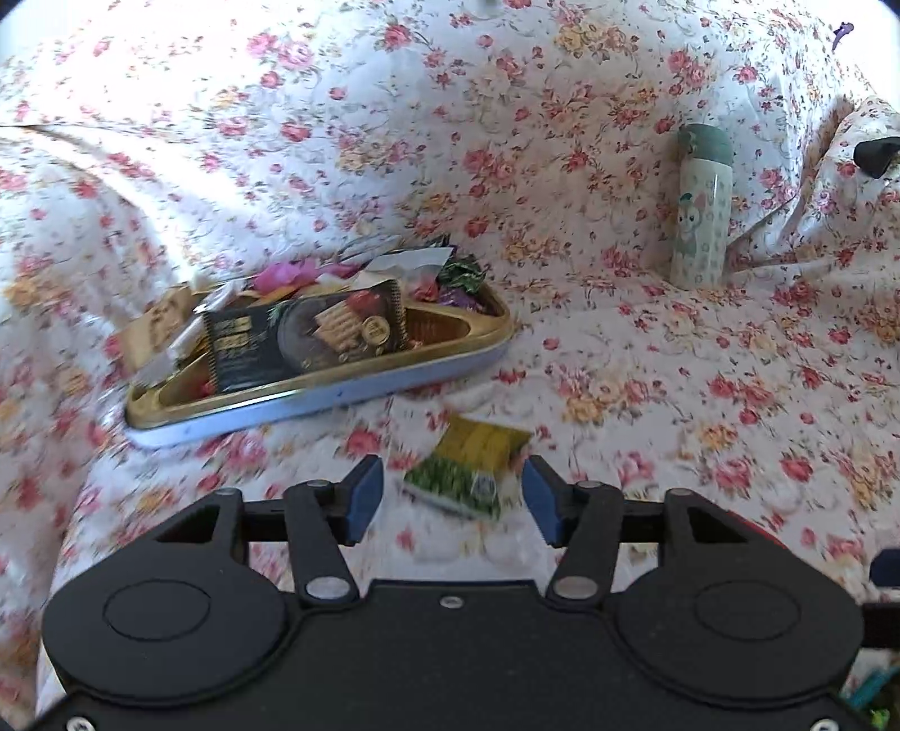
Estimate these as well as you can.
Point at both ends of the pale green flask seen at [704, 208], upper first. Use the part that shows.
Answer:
[711, 125] and [691, 291]
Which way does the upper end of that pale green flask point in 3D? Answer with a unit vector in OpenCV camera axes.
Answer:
x=0.05, y=-0.91, z=-0.41
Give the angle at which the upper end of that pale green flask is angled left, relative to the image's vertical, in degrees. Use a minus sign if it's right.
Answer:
-7
